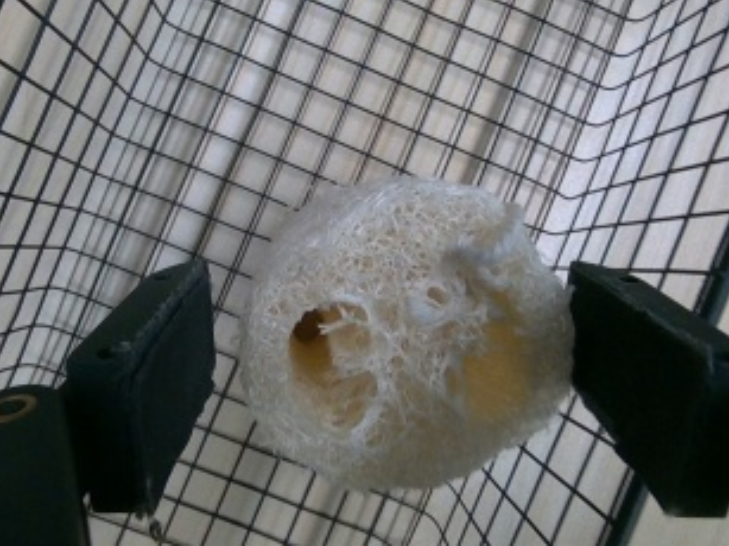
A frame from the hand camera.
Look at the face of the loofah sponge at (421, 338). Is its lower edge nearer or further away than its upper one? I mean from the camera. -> further away
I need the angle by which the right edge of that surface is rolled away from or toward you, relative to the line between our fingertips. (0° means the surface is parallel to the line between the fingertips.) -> away from me by 1°
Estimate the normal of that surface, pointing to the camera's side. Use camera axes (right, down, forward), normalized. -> x=0.07, y=0.29, z=-0.96
